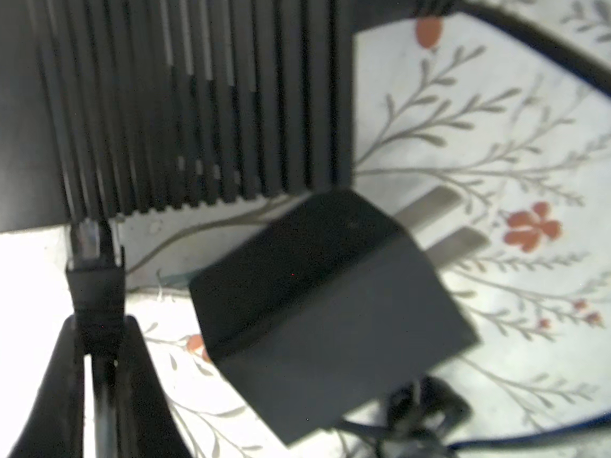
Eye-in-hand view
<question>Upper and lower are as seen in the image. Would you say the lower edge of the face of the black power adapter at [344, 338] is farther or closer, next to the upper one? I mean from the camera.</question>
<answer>farther</answer>
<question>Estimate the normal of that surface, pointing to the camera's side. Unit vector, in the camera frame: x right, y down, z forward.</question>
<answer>[0.42, 0.48, -0.77]</answer>
